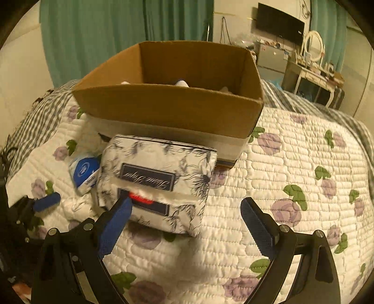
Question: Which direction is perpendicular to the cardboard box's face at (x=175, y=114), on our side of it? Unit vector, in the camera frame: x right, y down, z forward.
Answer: [-0.24, 0.78, -0.58]

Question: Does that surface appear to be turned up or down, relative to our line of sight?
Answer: down

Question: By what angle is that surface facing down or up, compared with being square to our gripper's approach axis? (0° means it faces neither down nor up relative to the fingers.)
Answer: 41° down

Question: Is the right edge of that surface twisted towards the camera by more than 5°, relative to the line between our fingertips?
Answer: yes

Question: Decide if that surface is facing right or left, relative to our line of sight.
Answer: left

